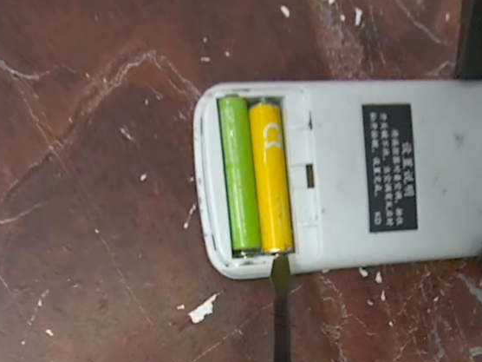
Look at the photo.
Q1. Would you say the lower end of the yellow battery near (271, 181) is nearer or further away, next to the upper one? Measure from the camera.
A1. nearer

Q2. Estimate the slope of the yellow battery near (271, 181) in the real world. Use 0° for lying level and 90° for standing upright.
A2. 2°

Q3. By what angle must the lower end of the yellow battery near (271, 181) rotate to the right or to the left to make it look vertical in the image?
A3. turn it 6° left

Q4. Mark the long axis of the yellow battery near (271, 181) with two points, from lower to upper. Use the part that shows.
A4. (280, 254) and (263, 101)

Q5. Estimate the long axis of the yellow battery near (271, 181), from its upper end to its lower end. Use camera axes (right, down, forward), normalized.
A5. (0.12, 0.97, -0.20)

